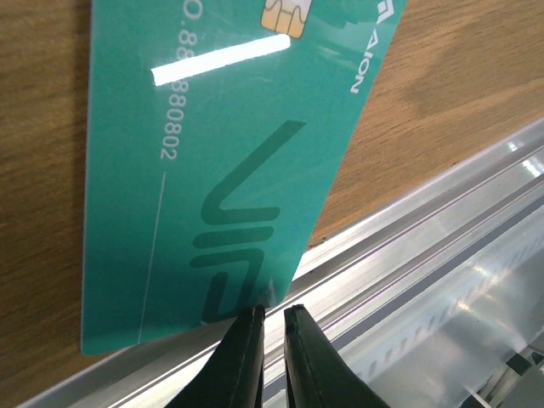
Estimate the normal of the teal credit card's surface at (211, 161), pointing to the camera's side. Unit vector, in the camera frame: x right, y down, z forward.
[0.50, 0.53, -0.69]

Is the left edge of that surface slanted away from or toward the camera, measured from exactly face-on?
Toward

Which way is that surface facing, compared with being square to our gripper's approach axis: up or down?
Down

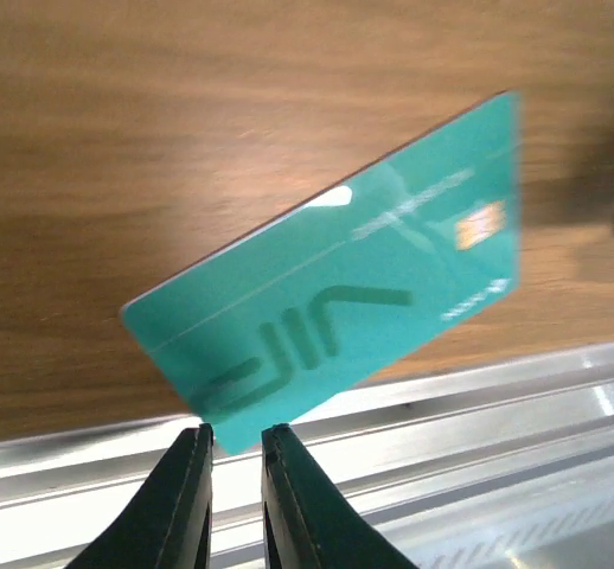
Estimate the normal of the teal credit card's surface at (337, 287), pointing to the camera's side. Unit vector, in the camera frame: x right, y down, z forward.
[0.44, 0.50, -0.75]

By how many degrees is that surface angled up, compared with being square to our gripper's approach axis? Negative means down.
-7

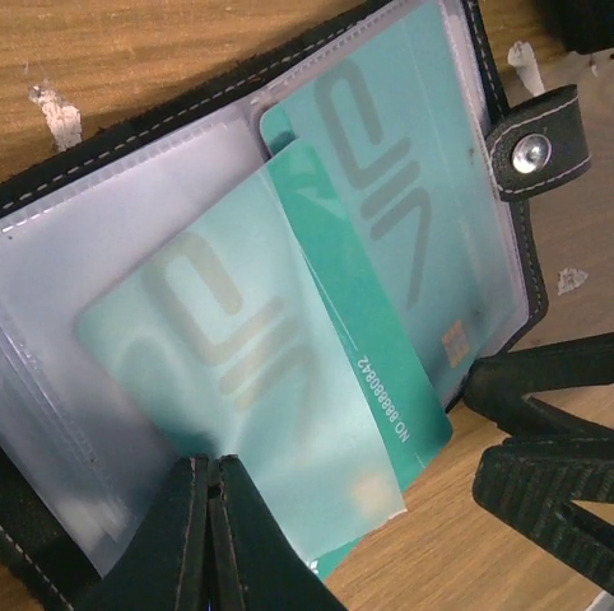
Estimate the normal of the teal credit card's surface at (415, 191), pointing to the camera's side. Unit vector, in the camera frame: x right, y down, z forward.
[0.67, 0.12, -0.73]

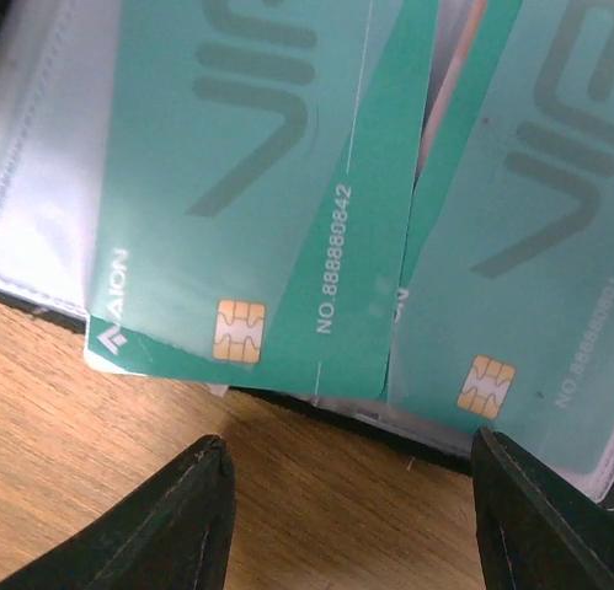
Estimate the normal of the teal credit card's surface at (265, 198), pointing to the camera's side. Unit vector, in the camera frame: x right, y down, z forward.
[0.03, 0.07, -1.00]

